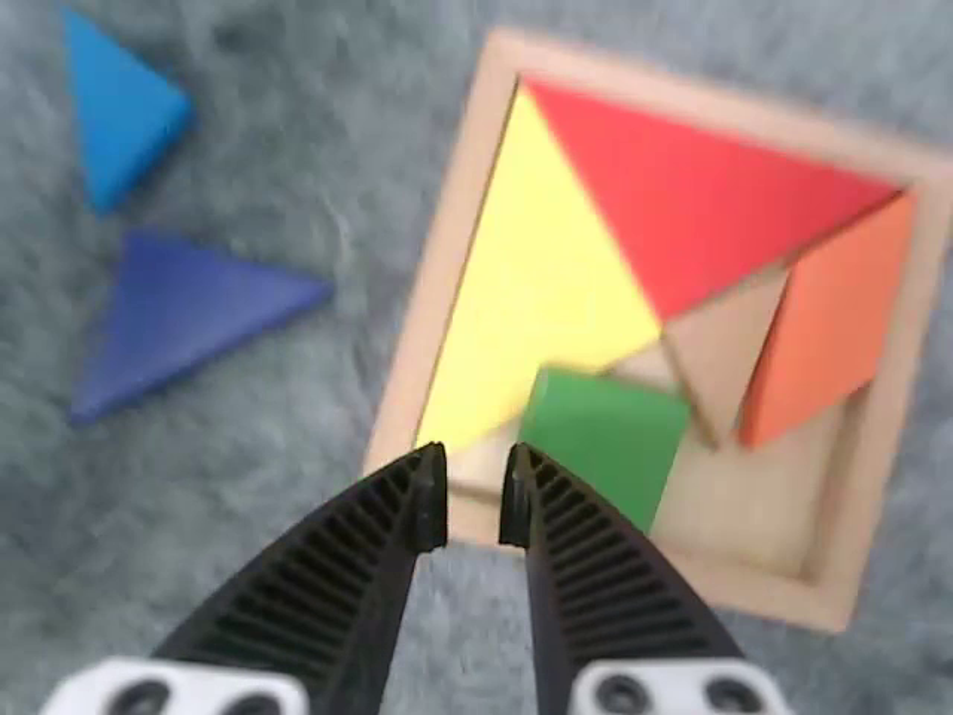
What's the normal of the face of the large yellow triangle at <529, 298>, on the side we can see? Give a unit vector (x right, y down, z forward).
(0.00, -0.06, -1.00)

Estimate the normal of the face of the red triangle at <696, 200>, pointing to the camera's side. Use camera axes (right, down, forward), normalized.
(0.01, -0.02, -1.00)

